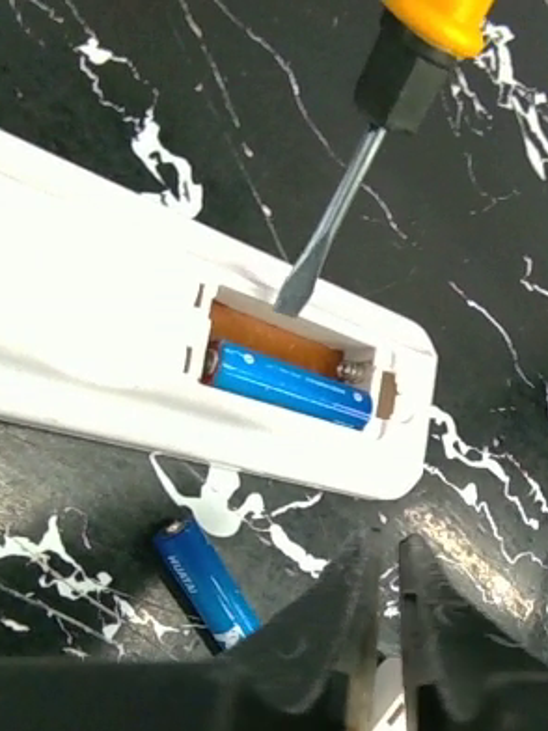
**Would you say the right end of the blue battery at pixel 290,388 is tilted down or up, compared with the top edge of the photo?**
Down

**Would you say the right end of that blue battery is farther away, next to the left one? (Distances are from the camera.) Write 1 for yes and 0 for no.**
1

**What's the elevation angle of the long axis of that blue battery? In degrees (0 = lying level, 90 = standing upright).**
0°

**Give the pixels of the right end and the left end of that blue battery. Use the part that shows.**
372,414 and 205,361

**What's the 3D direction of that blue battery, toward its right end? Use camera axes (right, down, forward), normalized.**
x=0.80, y=0.27, z=0.53

